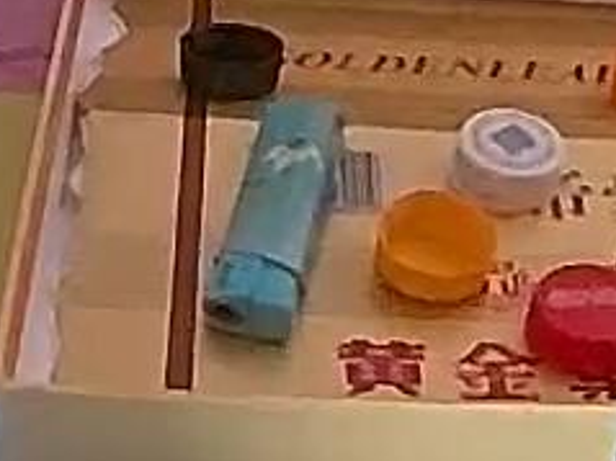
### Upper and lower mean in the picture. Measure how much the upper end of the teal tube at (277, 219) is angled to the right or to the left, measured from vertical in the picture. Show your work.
Ends: upper (310, 96); lower (244, 341)
Result: 15° to the right

